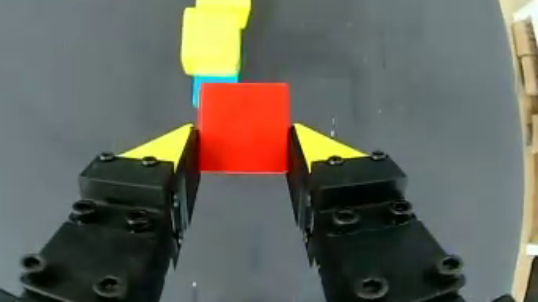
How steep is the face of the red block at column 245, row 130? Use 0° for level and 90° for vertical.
3 degrees.

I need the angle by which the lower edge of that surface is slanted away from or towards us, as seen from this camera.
Towards by 4 degrees.

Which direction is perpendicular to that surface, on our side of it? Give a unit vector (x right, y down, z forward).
(0.09, 0.00, -1.00)

